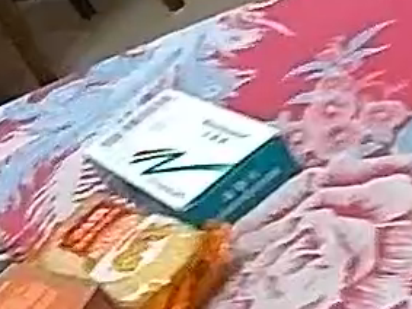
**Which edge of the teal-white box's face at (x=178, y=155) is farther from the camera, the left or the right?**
the left edge

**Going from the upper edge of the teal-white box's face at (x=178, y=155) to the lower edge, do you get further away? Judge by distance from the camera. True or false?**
false

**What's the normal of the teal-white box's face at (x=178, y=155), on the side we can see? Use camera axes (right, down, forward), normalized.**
(-0.42, -0.76, -0.49)

